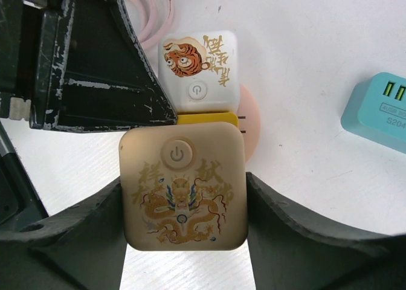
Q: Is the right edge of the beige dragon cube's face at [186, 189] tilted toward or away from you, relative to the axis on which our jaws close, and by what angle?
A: toward by 3°
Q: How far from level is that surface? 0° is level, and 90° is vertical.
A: 7°
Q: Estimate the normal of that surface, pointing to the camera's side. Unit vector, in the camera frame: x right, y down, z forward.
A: x=0.00, y=0.03, z=-1.00
